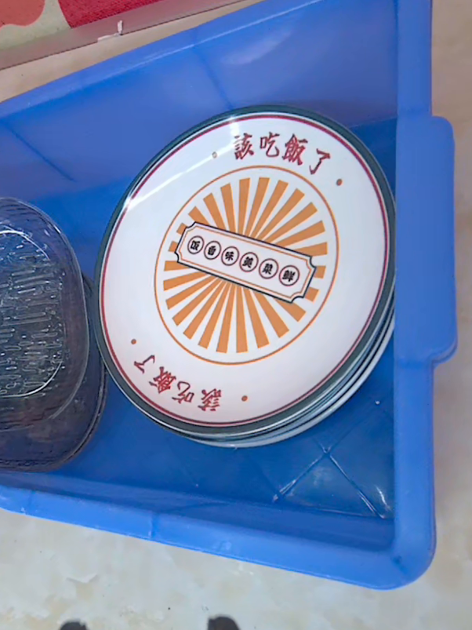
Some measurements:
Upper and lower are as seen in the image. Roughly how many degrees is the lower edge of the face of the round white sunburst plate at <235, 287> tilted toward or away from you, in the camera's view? 21 degrees toward me
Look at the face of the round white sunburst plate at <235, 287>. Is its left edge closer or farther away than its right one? Farther away
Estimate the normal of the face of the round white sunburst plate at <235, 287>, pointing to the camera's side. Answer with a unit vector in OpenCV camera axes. [-0.37, -0.29, -0.88]
